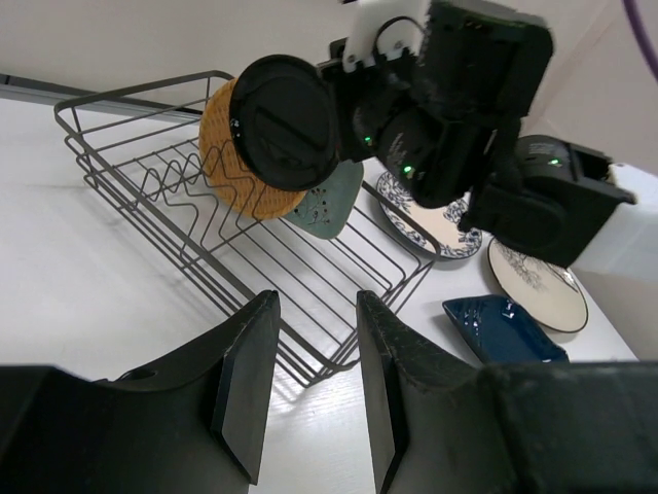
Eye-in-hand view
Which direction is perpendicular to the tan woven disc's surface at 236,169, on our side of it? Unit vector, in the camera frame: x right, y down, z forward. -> [-0.47, 0.29, -0.83]
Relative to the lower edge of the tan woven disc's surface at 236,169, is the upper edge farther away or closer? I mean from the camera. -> closer
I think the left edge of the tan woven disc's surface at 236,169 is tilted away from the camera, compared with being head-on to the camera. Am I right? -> yes
